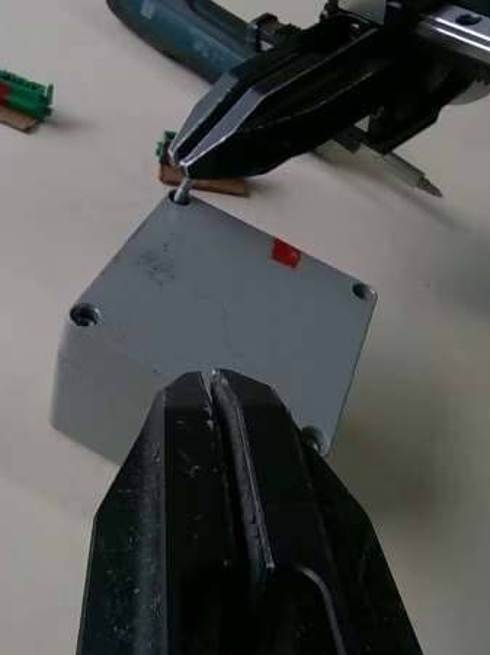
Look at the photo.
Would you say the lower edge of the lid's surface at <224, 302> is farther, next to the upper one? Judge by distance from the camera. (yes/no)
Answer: no
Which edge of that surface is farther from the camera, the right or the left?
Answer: right
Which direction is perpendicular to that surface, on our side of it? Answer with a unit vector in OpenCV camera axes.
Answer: x=0.33, y=-0.57, z=-0.76
